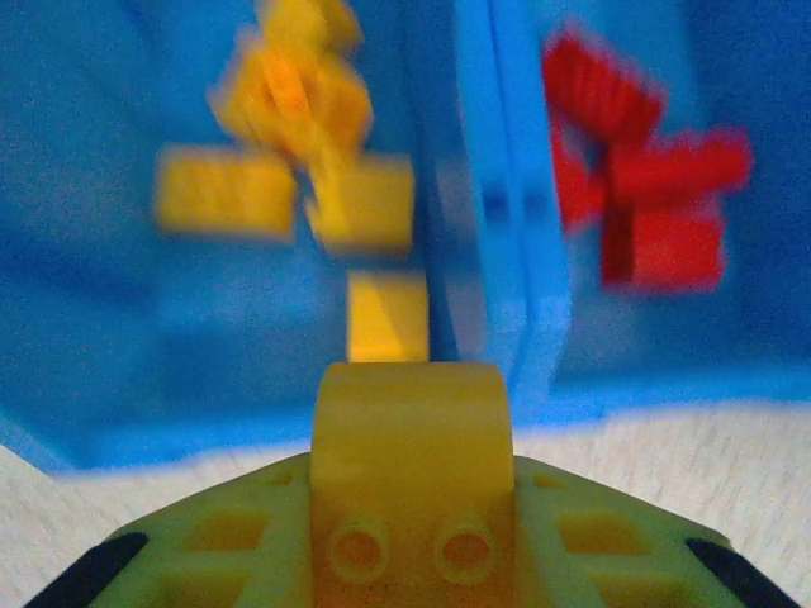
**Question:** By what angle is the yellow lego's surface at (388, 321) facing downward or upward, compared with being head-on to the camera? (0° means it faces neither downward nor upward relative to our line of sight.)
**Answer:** Up by 6 degrees

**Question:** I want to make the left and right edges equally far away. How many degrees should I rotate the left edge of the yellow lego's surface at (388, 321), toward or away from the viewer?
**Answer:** 0 degrees

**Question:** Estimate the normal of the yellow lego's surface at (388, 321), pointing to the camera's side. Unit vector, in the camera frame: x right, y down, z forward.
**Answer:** (0.03, -0.15, -0.99)

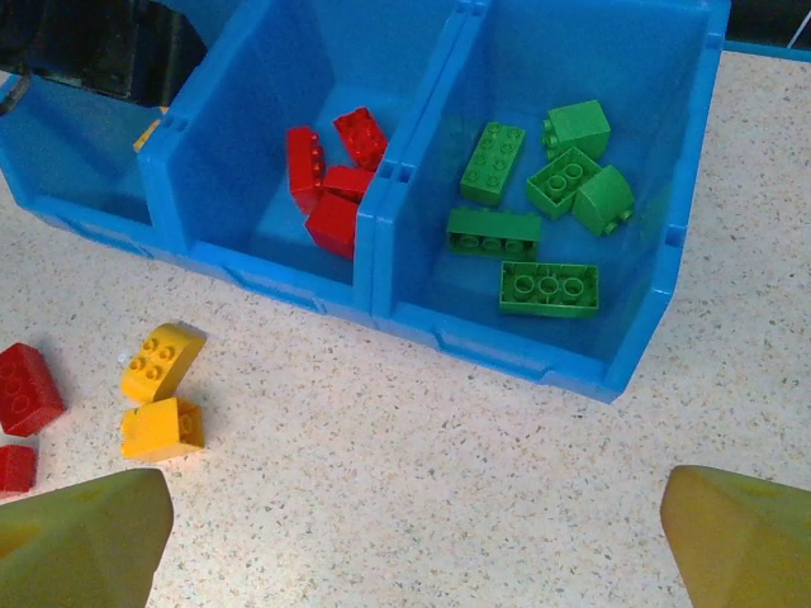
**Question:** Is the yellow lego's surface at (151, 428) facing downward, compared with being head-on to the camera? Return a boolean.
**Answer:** False

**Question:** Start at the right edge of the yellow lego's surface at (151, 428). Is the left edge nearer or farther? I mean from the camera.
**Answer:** Farther

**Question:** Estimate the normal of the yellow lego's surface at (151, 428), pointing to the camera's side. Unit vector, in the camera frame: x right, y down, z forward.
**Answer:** (-0.15, -0.38, -0.91)

